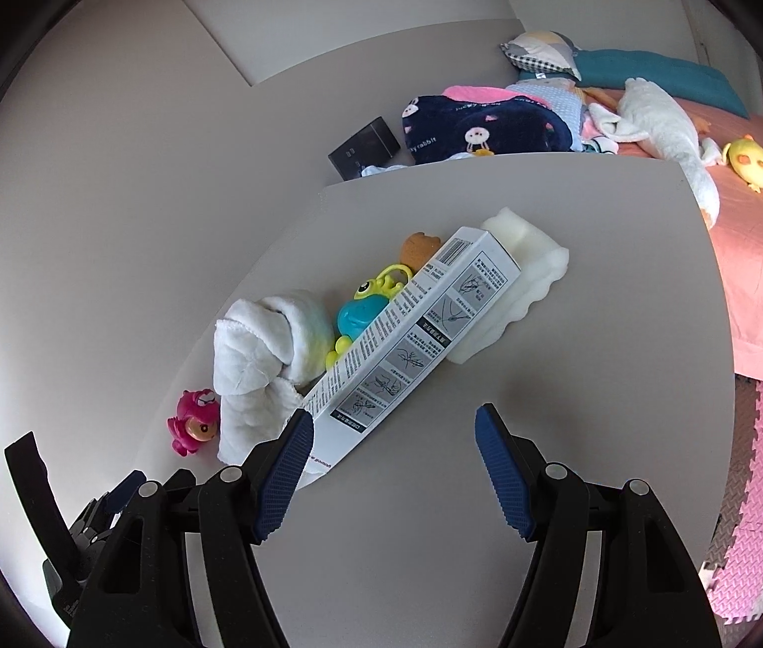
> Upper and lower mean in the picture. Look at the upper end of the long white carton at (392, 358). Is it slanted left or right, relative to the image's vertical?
right
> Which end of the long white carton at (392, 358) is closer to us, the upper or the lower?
upper
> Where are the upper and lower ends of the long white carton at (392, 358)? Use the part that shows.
(492, 235) and (290, 479)
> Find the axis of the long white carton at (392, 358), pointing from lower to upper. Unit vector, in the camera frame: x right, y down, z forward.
(0.61, -0.77, -0.18)
